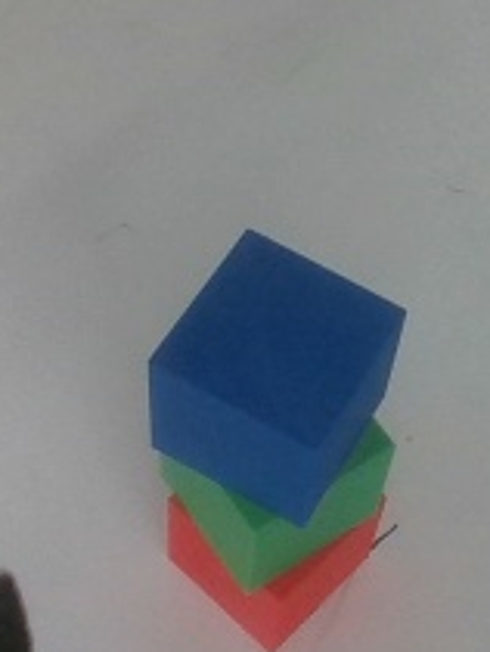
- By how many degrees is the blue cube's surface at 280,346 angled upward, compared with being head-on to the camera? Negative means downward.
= 28
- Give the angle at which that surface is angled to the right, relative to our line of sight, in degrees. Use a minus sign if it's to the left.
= 3
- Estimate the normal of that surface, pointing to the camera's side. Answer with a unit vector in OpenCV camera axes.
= [0.03, -0.48, -0.88]
